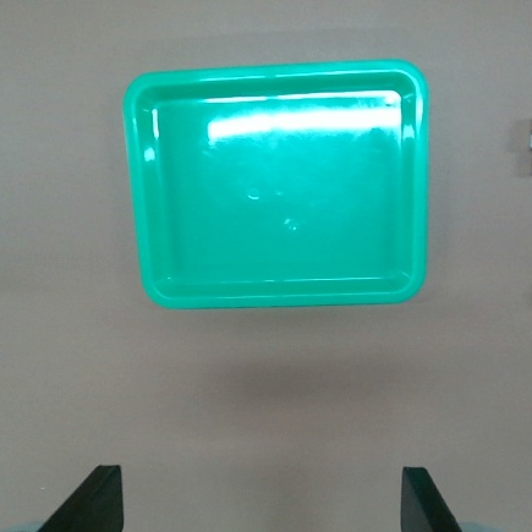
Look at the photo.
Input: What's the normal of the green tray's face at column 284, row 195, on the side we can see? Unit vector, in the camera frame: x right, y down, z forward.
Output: [-0.11, 0.15, -0.98]
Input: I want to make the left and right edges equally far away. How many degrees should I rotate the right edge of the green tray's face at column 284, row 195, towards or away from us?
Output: Turn it 4 degrees away from us.
